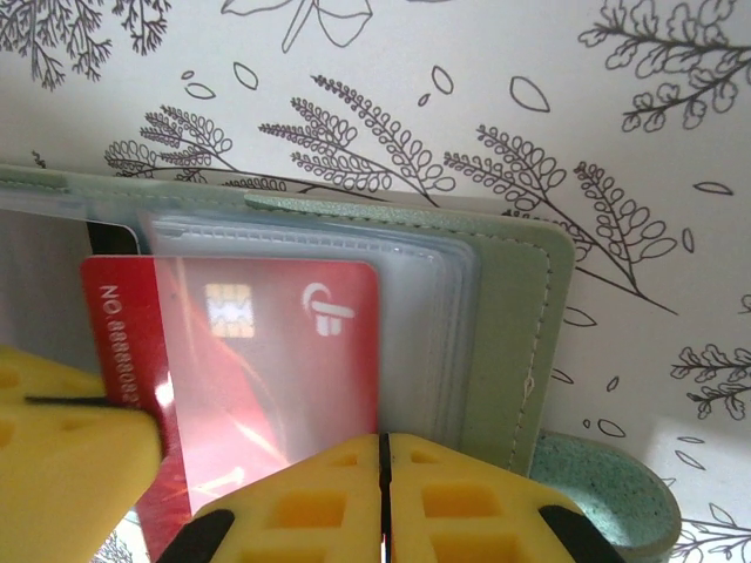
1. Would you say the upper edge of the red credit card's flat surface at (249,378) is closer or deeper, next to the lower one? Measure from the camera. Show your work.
Normal (right, down, forward): x=-0.13, y=0.37, z=-0.92
Result: closer
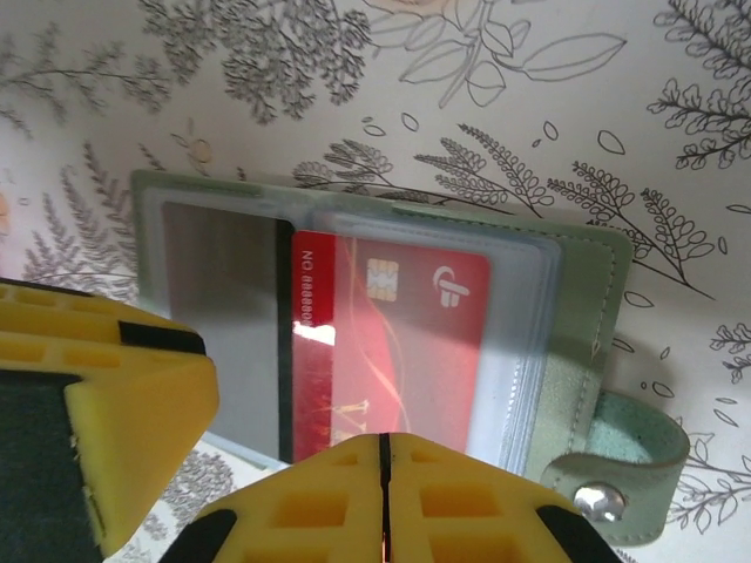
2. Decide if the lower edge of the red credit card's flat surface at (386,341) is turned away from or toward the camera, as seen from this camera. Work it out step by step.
Normal (right, down, forward): x=-0.38, y=0.23, z=-0.90
Result: away
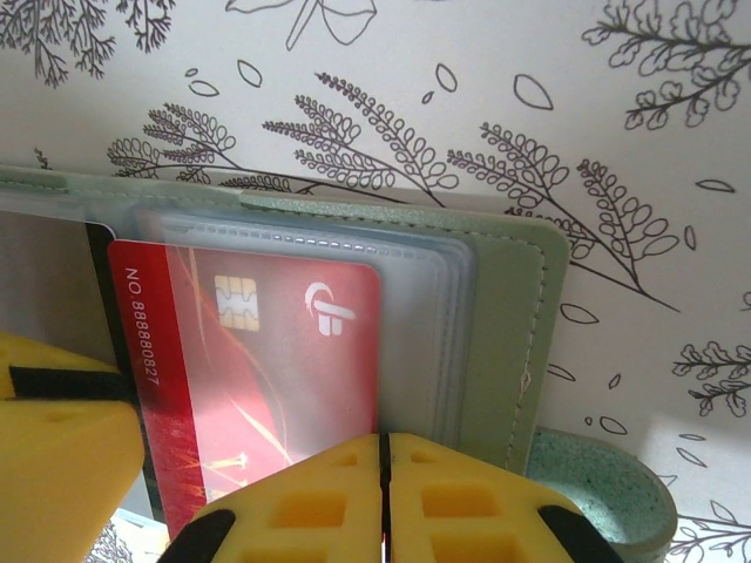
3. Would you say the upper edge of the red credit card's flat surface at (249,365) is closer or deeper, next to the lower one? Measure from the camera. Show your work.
Normal (right, down, forward): x=-0.25, y=0.35, z=-0.90
Result: closer
